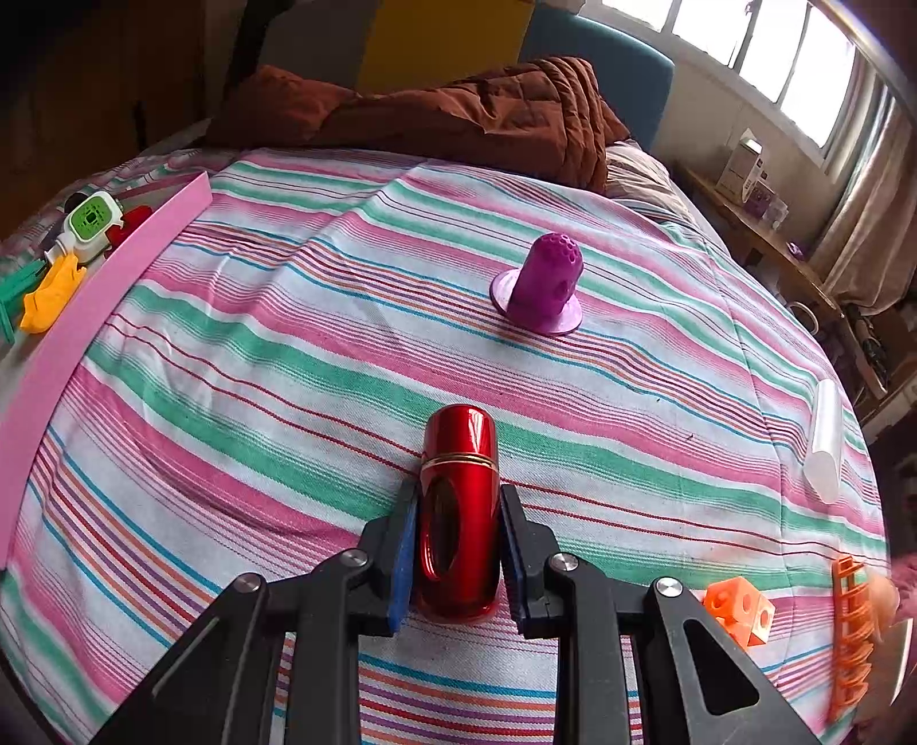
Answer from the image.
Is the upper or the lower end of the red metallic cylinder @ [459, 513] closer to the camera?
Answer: Lower
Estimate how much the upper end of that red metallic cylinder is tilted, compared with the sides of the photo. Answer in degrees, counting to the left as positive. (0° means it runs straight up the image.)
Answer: -2
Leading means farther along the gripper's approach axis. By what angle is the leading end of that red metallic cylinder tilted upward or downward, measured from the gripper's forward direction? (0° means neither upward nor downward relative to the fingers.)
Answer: 47 deg up
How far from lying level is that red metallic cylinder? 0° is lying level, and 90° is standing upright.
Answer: 6 deg
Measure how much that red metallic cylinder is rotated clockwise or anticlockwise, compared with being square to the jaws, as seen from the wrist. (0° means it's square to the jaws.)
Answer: 3 deg clockwise
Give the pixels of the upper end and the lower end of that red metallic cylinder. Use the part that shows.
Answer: [463, 404] and [454, 622]
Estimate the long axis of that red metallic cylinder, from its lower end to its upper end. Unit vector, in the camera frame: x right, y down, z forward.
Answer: (0.04, -0.84, 0.54)
